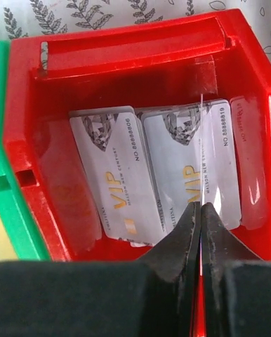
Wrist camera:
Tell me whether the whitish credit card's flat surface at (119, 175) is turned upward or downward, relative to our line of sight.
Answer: Down
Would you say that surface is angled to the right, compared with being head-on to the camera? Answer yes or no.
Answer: No
